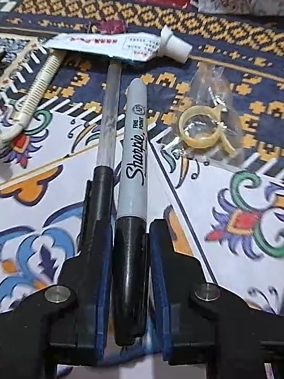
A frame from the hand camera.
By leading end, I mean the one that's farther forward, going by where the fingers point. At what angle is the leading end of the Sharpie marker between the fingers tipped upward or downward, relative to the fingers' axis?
37 degrees upward
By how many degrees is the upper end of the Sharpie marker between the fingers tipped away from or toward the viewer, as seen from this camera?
33 degrees away from the viewer
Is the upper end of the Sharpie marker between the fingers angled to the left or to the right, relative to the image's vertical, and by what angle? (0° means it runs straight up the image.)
2 degrees to the right
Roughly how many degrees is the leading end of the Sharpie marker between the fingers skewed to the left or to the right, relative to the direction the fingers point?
3 degrees to the right
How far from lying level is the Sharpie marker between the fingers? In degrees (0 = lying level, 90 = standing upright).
8 degrees
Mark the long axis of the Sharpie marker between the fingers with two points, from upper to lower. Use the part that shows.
[136, 78] and [129, 346]
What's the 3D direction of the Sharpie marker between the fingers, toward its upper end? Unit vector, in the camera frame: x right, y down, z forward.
x=0.01, y=-0.85, z=0.52
